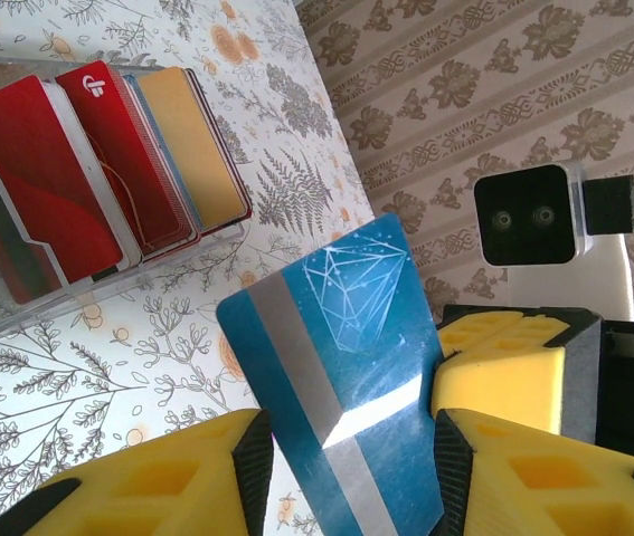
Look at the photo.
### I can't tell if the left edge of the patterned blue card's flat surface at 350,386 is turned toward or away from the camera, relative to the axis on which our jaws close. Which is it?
toward the camera

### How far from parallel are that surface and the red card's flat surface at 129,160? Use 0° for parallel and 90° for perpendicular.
27 deg

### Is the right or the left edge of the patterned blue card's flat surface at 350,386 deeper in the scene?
the right edge

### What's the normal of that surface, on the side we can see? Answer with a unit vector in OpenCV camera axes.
x=0.48, y=-0.01, z=-0.88

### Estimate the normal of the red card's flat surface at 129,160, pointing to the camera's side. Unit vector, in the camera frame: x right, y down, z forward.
x=0.04, y=0.06, z=-1.00

